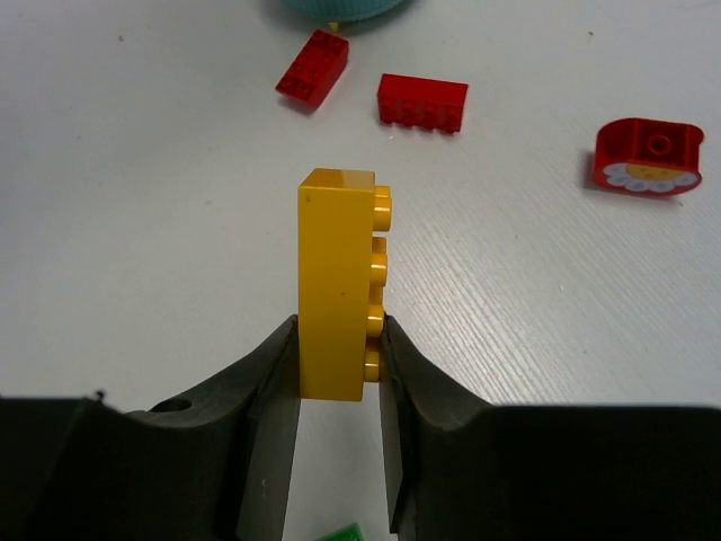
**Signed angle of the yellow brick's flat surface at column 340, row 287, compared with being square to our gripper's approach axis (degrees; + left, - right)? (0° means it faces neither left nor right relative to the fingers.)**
1

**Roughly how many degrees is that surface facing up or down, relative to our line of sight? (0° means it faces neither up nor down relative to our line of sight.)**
Down by 24°

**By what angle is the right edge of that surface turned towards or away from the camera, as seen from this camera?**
Towards by 4°

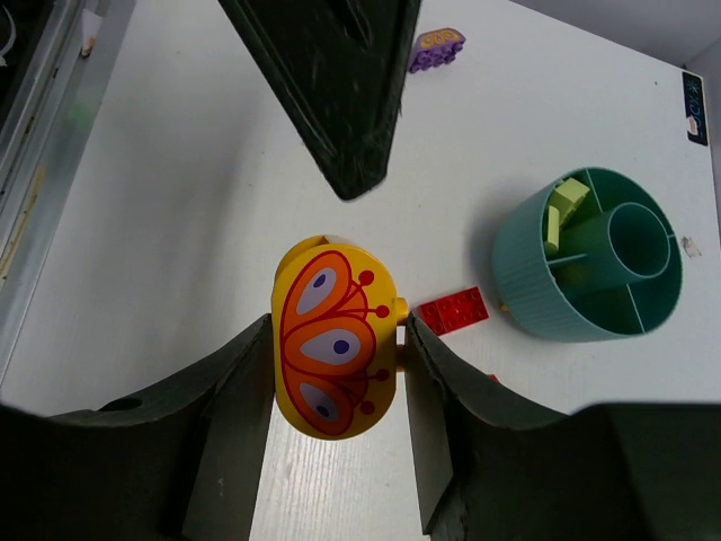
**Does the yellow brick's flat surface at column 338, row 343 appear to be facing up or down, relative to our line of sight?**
Down

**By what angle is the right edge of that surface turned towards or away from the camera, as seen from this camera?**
Away by 5°

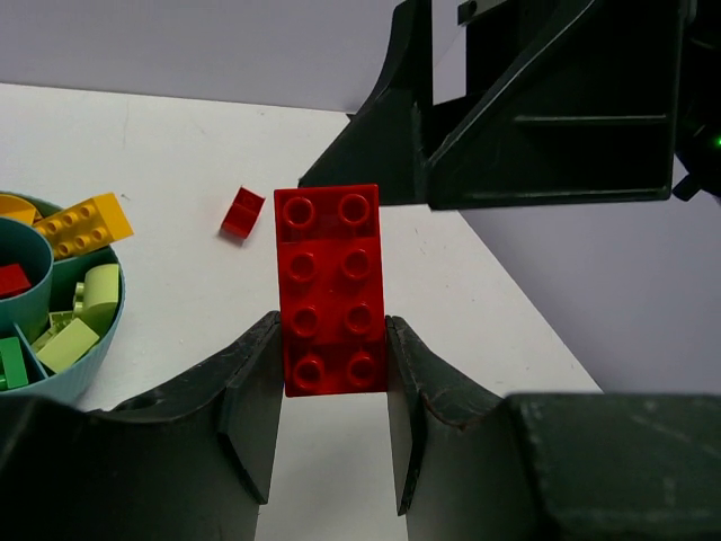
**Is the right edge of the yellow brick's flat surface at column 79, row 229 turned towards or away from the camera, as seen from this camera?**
Towards

